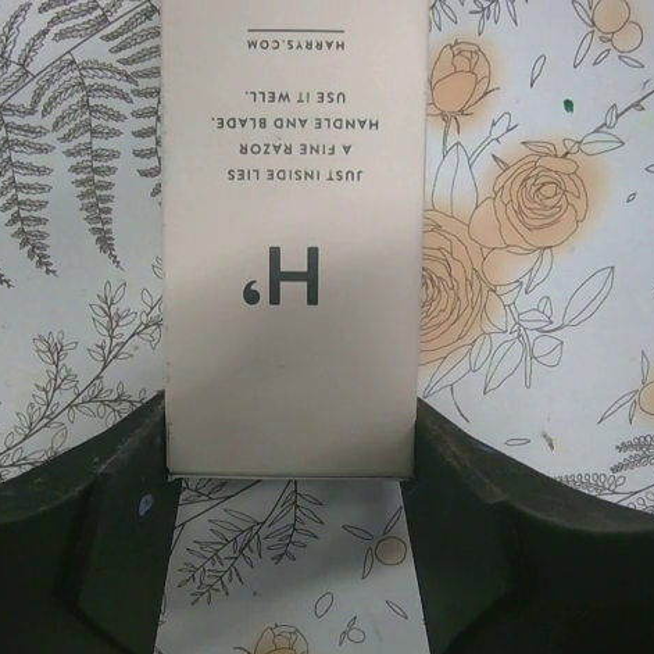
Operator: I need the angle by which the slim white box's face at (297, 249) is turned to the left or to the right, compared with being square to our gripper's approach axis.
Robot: Right by 1°.
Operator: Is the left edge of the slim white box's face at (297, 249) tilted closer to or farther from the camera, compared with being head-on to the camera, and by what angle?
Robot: Closer by 1°.
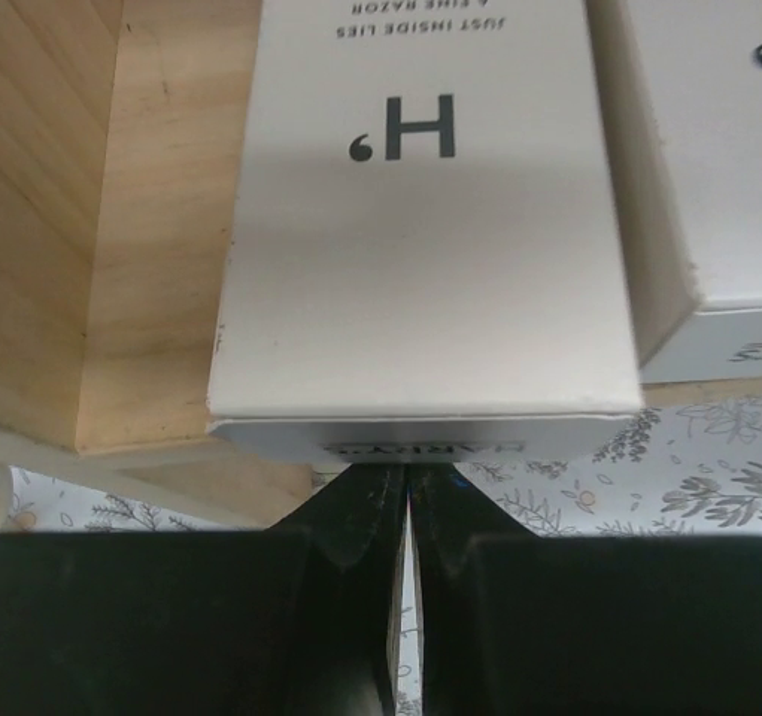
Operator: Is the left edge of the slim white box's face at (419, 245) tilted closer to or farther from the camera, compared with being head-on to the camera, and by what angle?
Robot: Farther by 4°.
